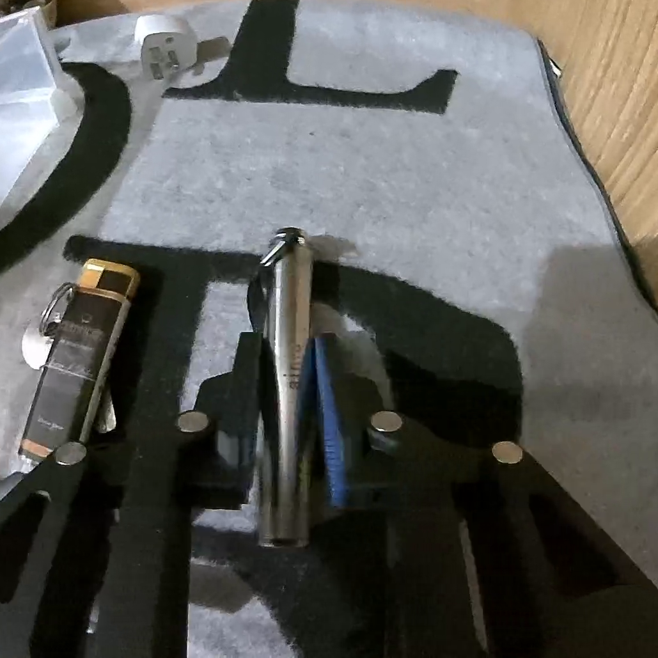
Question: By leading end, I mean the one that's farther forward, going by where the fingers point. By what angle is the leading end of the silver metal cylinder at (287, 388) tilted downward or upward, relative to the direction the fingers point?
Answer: up by 41 degrees

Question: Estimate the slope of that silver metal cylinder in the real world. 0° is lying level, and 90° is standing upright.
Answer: 0 degrees

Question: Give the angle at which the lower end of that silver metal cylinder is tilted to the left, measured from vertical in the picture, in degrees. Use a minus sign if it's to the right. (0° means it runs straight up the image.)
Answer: 2

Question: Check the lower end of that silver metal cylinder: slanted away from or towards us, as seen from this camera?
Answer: towards

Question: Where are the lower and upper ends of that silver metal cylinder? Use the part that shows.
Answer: (281, 545) and (292, 228)

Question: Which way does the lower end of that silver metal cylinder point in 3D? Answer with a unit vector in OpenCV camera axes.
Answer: x=0.02, y=0.92, z=-0.39

